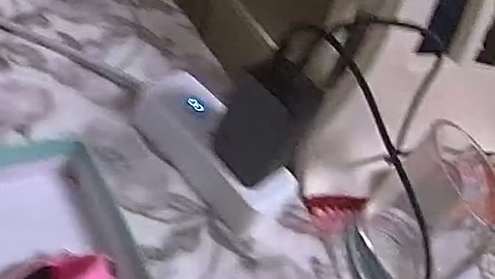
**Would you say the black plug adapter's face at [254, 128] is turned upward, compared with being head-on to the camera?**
No.

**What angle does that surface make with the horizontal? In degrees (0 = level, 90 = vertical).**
87 deg.

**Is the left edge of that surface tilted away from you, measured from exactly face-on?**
Yes.

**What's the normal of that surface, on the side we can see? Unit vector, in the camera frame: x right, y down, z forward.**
(-0.60, 0.36, -0.72)

